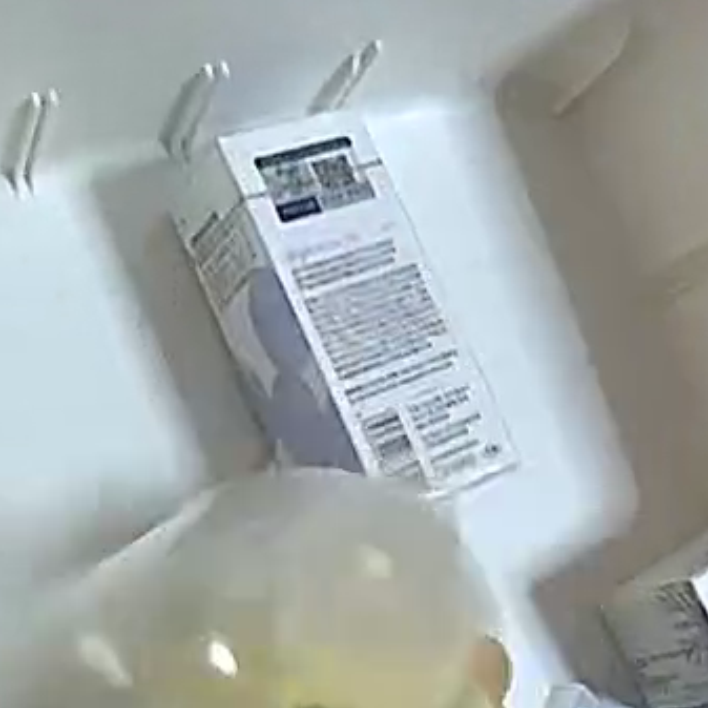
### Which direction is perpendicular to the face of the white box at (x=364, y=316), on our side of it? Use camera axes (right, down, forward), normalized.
x=0.35, y=-0.32, z=-0.88

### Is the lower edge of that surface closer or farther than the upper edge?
closer

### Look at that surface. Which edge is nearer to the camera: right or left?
left

